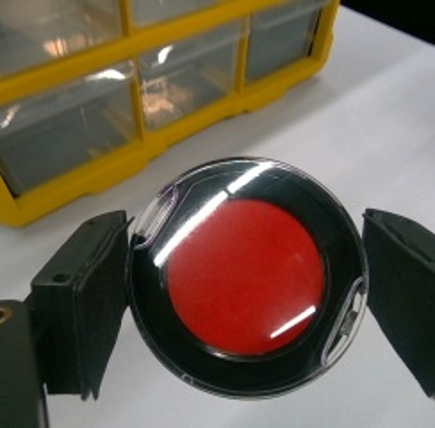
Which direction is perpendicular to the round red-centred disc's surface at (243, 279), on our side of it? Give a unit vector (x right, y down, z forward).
x=0.04, y=-0.32, z=-0.95
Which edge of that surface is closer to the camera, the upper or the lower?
lower
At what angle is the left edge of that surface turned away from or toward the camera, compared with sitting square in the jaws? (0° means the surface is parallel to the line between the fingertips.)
toward by 1°
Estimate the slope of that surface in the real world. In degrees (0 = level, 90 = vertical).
21°
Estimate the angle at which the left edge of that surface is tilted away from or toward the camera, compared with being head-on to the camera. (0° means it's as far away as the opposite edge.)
toward by 6°
